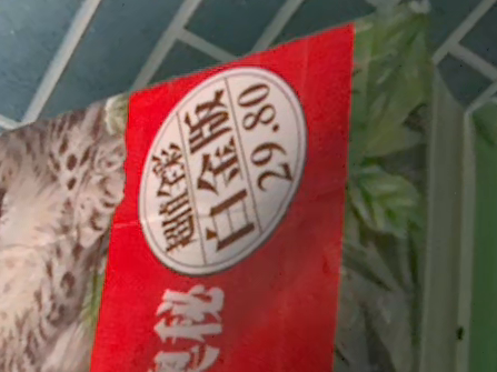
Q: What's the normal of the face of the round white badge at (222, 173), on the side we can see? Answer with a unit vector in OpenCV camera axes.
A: (-0.59, -0.42, -0.69)
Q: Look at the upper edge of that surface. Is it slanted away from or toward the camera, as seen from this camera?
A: away
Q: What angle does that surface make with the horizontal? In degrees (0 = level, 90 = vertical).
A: 18 deg
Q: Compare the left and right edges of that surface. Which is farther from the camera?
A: the left edge
